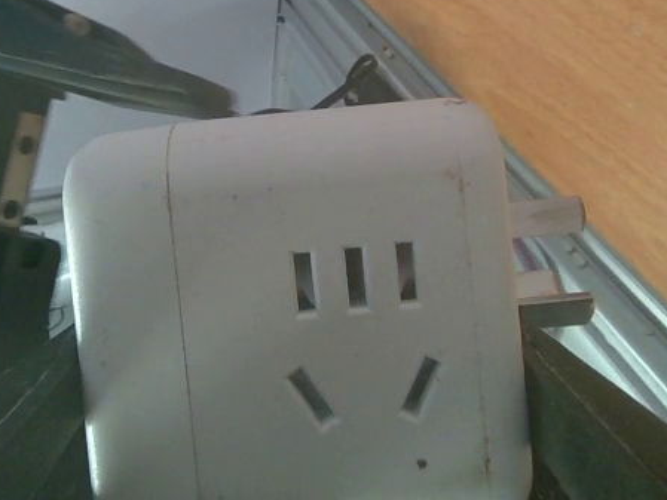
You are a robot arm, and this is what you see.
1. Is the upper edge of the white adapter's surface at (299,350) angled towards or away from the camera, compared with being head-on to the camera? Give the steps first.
Normal (right, down, forward): [0.06, 0.15, -0.99]
Result: towards
